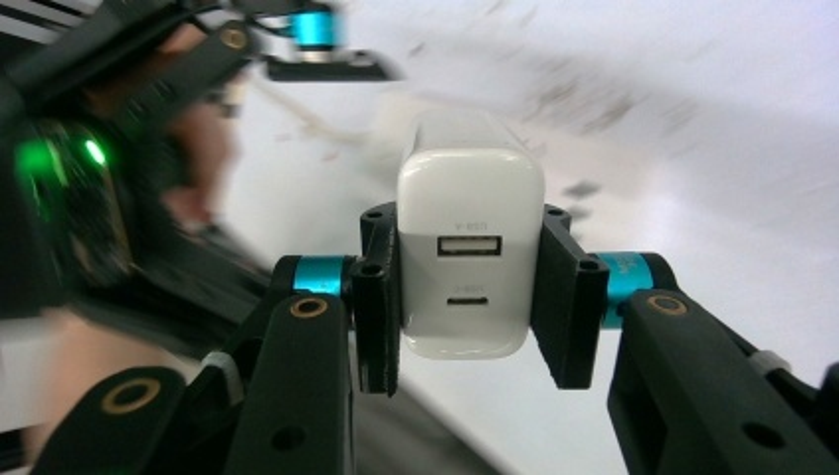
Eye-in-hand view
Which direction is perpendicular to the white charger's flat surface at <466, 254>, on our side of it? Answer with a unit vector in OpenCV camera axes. [-0.02, 0.33, -0.94]
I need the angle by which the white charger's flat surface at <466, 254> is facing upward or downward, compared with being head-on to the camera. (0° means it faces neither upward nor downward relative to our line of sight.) down by 22 degrees
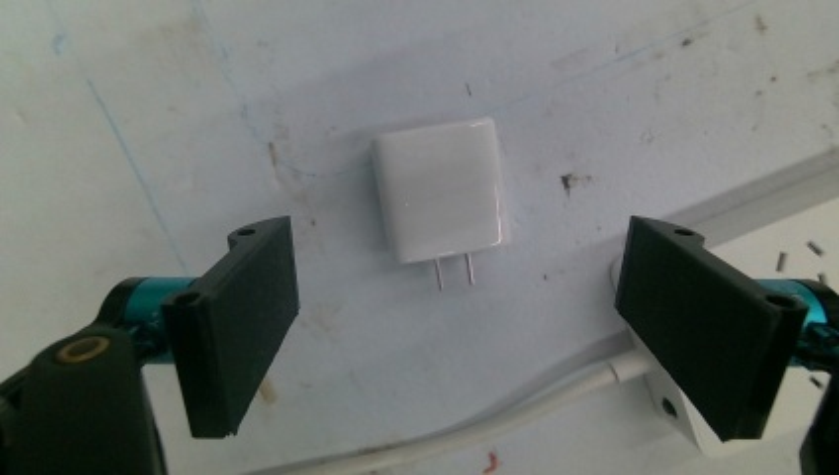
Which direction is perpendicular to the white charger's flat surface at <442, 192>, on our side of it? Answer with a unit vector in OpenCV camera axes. [0.03, 0.15, -0.99]
